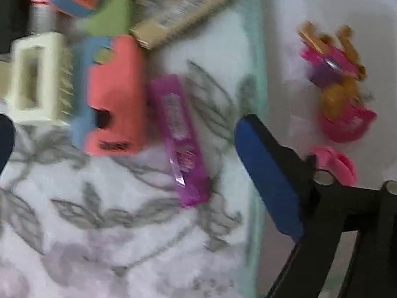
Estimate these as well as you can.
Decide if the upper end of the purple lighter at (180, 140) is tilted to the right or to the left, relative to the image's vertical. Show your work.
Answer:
Ends: upper (159, 77); lower (199, 204)
Result: left
